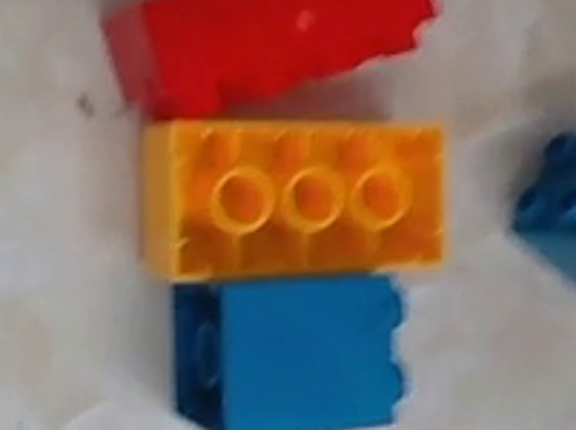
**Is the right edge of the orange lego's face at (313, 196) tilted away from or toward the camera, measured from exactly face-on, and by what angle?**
Away from the camera by 22 deg.

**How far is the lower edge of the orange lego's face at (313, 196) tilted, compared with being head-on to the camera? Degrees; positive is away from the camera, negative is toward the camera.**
3

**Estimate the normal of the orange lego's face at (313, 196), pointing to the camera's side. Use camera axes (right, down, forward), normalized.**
x=0.36, y=0.06, z=-0.93

